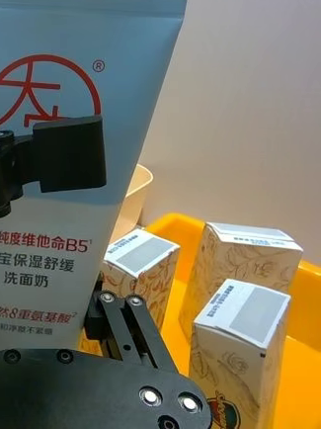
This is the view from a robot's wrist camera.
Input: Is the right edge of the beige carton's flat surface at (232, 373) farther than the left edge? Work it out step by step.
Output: Normal (right, down, forward): (-0.42, 0.29, -0.86)
Result: No
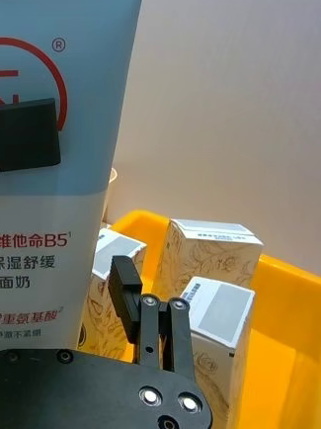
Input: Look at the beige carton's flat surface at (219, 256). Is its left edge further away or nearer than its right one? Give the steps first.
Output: Normal (right, down, forward): (0.31, 0.43, -0.85)
Result: Nearer
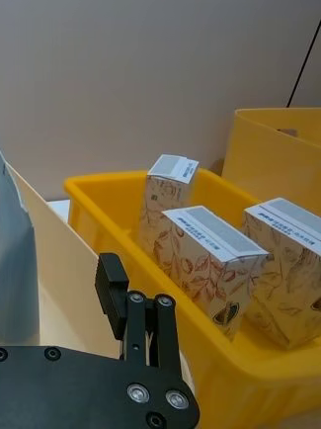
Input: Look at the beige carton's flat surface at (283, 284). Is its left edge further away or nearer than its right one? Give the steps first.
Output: Normal (right, down, forward): (-0.80, 0.31, -0.52)
Result: Further away
